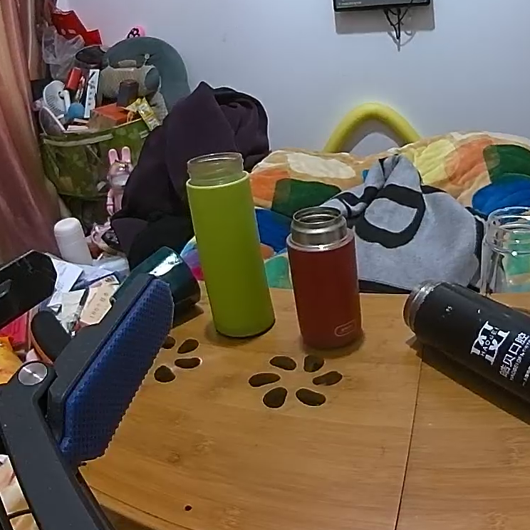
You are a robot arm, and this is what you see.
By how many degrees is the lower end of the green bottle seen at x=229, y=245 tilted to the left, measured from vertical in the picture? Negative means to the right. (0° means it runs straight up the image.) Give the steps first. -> Ends: lower x=249, y=336; upper x=213, y=153
Result: -11
